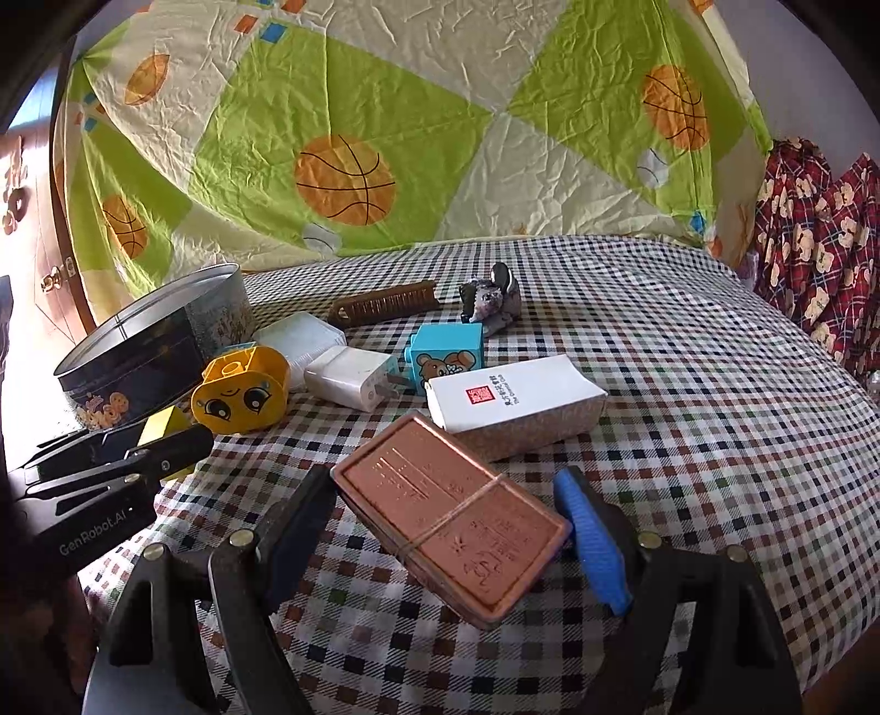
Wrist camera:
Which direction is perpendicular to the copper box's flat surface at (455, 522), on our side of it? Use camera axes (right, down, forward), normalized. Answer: (-0.02, -0.77, -0.64)
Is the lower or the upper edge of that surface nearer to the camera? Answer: the lower edge
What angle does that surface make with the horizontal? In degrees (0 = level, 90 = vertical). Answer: 9 deg
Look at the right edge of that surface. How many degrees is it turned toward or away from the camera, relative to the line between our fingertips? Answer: 1 deg toward the camera
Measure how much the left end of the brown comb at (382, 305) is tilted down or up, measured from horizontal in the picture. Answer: 13 deg down
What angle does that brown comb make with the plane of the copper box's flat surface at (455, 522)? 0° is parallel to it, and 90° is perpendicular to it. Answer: 3 deg
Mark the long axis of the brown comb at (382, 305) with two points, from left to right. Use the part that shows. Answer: (327, 318) and (437, 293)
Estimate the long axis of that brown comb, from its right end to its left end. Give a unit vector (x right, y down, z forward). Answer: (-0.96, 0.22, -0.15)
